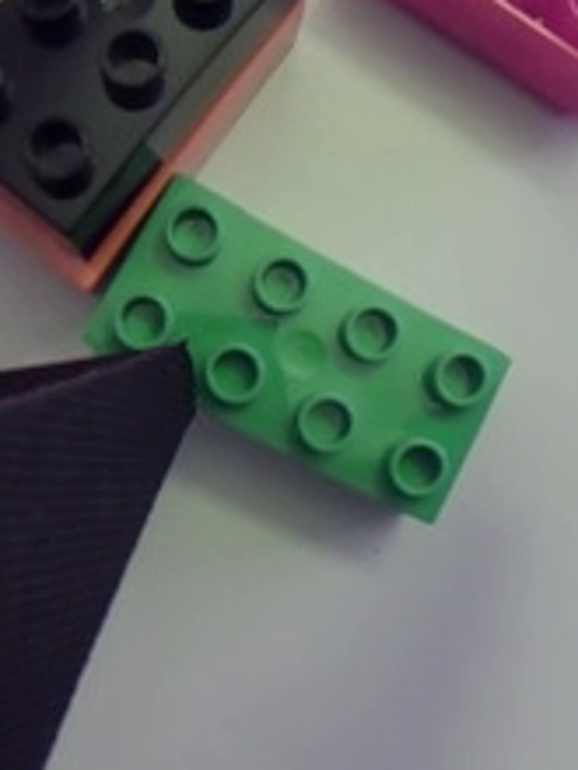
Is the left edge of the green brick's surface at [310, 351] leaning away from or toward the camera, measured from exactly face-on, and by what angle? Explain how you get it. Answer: Normal (right, down, forward): x=0.03, y=0.07, z=-1.00
Result: 3 deg toward.
